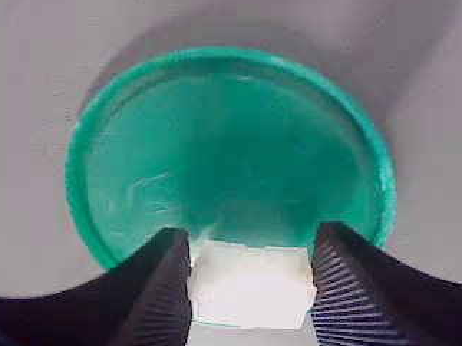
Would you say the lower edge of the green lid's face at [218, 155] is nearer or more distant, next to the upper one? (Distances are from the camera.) More distant
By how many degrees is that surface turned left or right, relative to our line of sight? 6 deg left
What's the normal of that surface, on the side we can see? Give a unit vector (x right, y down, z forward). x=-0.07, y=0.35, z=-0.93
